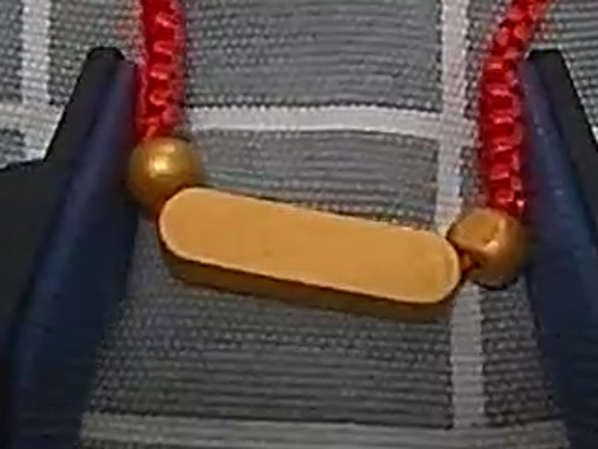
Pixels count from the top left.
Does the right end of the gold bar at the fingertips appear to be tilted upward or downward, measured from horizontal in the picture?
Down

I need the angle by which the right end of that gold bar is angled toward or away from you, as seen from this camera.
Toward by 3°

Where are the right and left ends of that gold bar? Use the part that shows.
column 459, row 285 and column 156, row 221

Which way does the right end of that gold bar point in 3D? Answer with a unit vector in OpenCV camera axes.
x=0.98, y=0.21, z=-0.07

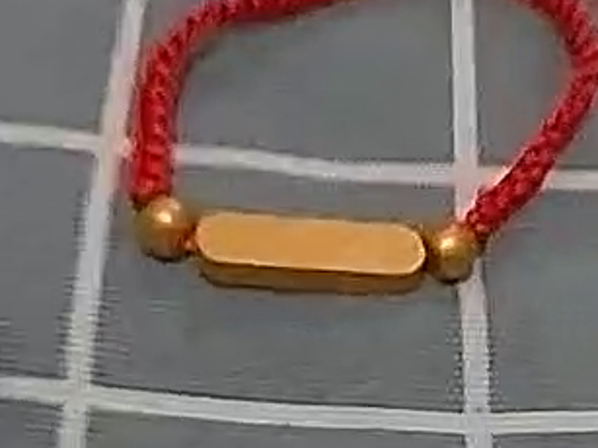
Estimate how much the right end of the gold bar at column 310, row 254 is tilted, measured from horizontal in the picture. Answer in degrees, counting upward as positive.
-4

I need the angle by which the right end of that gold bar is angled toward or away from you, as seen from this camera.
0°

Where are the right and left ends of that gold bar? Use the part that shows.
column 428, row 260 and column 193, row 245

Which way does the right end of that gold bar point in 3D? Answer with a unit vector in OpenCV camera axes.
x=1.00, y=0.06, z=-0.01

